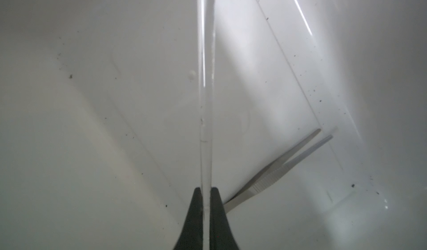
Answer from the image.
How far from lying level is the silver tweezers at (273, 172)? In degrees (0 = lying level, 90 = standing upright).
3 degrees

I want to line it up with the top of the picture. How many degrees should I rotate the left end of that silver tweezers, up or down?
turn it up by 37 degrees

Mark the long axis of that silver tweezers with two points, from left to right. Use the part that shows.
(224, 209) and (328, 131)

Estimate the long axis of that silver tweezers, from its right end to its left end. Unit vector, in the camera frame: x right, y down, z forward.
x=-0.74, y=0.63, z=0.23

